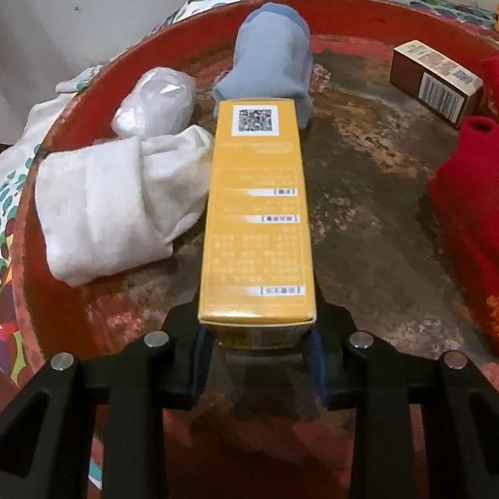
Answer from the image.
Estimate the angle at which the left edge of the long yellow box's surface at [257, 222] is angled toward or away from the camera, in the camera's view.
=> 4° away from the camera
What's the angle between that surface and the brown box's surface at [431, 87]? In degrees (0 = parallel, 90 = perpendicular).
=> 87°
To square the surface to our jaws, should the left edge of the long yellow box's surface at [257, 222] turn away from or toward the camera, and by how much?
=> turn it 4° toward the camera
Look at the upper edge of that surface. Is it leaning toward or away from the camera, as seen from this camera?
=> away from the camera
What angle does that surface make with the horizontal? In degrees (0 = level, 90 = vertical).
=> 4°
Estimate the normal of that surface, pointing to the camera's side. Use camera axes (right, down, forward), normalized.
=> [-0.08, -0.41, -0.91]
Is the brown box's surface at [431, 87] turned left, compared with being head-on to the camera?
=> yes
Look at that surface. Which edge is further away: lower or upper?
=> the lower edge
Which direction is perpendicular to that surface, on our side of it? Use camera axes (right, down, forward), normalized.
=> [-0.84, 0.54, -0.11]
